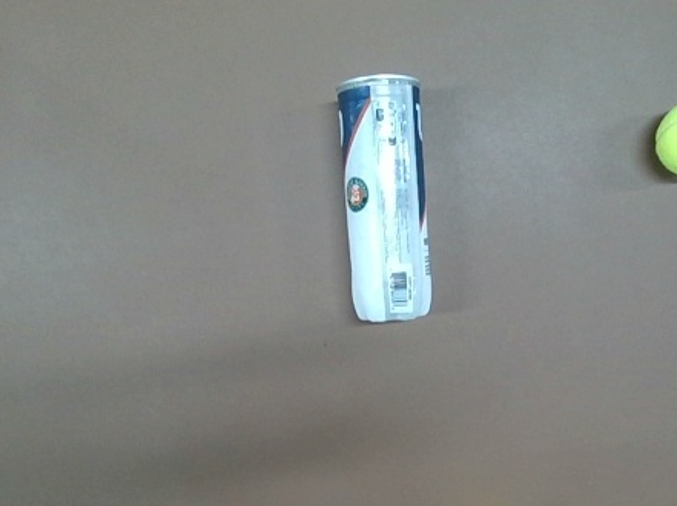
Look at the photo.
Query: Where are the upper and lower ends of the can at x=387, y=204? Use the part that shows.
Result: x=380, y=76 and x=393, y=320
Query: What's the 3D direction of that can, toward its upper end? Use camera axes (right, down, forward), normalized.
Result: (-0.06, -1.00, -0.01)
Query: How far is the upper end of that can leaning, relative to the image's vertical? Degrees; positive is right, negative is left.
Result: -3
